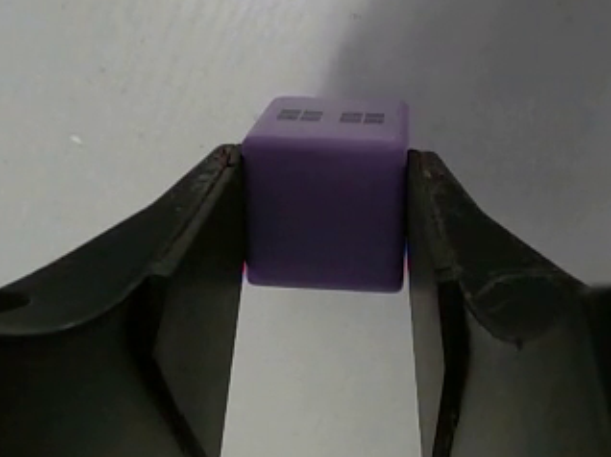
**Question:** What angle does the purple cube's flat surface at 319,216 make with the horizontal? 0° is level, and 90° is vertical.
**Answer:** 3°

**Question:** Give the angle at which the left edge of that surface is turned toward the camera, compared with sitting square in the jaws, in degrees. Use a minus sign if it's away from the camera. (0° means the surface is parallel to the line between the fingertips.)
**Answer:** -6

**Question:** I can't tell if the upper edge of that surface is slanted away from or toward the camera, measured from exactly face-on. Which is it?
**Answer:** toward

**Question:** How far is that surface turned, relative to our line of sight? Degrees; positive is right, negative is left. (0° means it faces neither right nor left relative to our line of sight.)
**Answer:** -10

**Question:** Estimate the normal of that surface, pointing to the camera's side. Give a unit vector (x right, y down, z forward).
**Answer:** x=-0.18, y=0.46, z=-0.87

